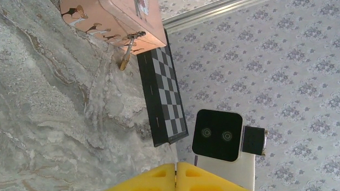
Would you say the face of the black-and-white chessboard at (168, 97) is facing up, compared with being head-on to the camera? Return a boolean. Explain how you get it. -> Normal (right, down, forward): [0.92, -0.23, -0.32]
Result: true
